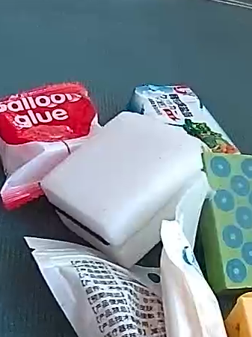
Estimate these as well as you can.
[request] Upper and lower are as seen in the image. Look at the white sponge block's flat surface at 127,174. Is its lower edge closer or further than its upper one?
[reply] Closer.
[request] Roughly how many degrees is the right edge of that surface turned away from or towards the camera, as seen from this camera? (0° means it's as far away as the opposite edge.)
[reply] 14 degrees towards the camera.
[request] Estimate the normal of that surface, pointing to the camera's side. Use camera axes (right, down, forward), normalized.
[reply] [-0.20, -0.61, -0.77]
